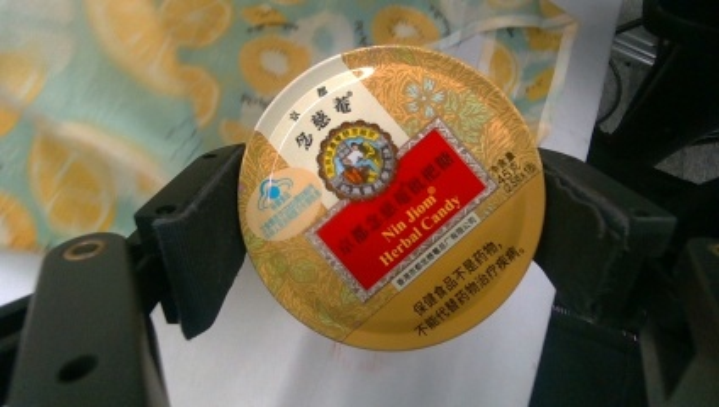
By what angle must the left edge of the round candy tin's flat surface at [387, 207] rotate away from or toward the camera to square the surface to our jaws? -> Turn it toward the camera by 1 deg.
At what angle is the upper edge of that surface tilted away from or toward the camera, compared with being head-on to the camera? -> Toward the camera by 2 deg.
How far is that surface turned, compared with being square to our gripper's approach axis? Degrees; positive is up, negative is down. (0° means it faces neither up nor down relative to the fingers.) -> 16
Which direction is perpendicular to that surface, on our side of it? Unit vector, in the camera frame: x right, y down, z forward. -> [-0.03, 0.03, -1.00]
